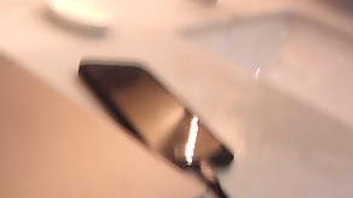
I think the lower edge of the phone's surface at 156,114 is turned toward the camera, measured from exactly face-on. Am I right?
yes
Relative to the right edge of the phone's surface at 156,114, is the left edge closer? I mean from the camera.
yes
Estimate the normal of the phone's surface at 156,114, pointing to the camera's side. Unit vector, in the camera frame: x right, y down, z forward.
x=0.36, y=-0.84, z=-0.41
